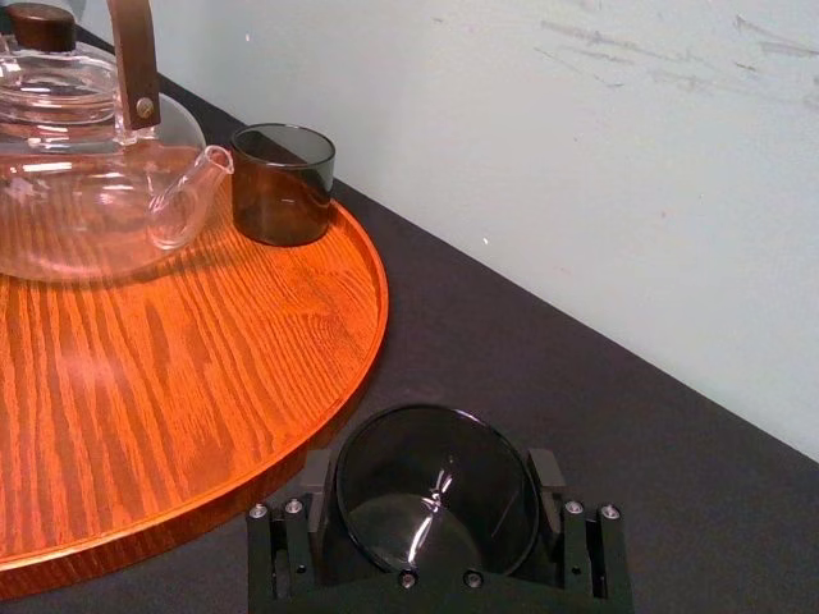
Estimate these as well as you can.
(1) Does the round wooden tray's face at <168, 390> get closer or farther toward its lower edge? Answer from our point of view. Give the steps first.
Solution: Normal (right, down, forward): [0.19, -0.77, -0.60]
Result: Closer
